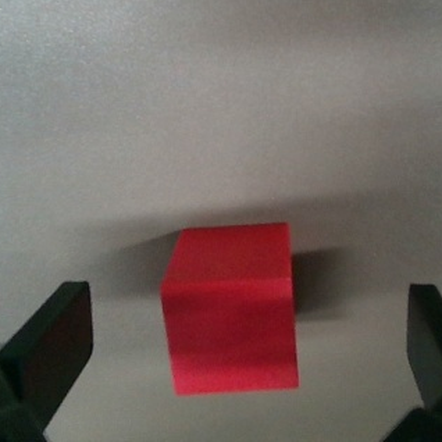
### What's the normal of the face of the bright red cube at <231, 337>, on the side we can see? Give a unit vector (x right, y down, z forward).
x=-0.12, y=0.36, z=-0.92

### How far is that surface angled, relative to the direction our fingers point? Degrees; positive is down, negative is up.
5

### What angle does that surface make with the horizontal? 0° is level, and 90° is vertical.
3 deg

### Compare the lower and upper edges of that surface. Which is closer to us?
The upper edge

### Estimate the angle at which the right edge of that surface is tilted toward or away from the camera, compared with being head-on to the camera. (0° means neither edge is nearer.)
7 deg toward the camera

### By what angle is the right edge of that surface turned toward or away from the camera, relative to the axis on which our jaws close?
1 deg toward the camera

